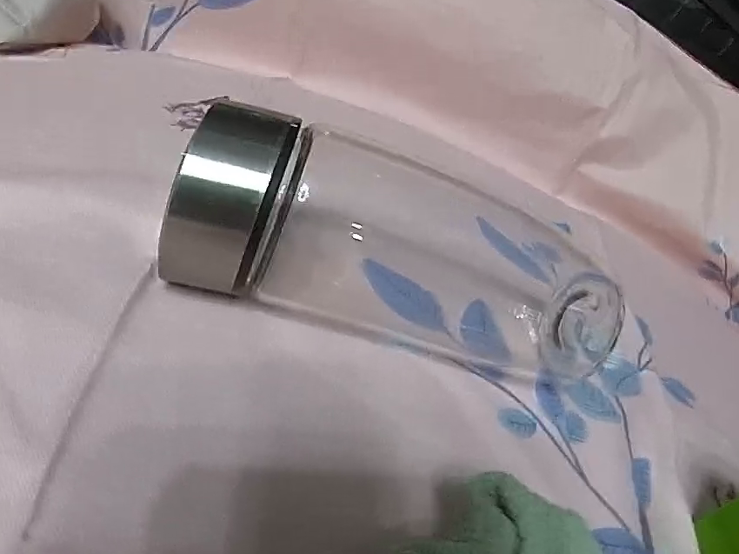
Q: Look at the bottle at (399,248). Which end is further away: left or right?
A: Right
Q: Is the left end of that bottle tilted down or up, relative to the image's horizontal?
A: Up
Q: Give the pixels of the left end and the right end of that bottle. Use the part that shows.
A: (173,181) and (612,350)
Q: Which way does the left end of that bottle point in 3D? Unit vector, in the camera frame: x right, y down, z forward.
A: [-0.86, -0.31, -0.40]
